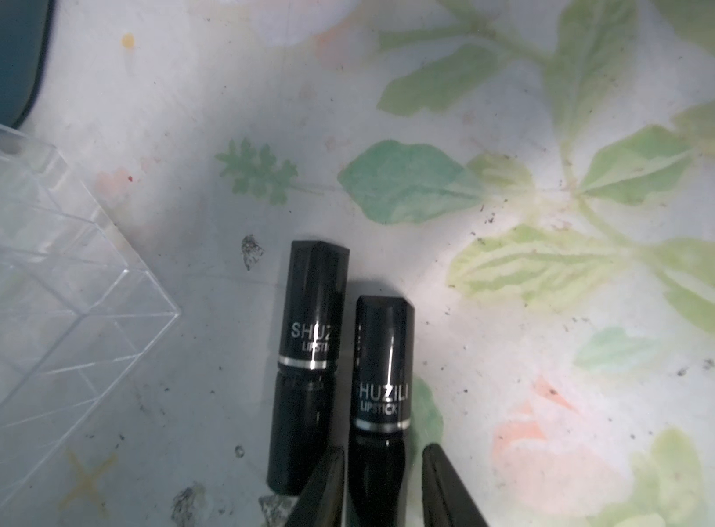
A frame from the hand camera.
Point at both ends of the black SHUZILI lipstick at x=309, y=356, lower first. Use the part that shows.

x=292, y=495 and x=323, y=241

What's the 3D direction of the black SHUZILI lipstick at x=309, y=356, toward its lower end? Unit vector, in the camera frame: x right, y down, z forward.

(-0.12, 0.99, -0.11)

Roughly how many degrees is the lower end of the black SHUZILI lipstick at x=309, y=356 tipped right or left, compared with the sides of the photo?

7° left

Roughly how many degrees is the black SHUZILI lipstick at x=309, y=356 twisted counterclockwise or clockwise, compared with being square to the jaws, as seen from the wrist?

8° clockwise

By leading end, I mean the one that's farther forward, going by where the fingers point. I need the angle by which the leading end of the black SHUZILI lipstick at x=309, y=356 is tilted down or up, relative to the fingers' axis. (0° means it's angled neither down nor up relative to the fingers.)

60° up

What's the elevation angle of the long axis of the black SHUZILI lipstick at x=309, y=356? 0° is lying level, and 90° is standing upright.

2°

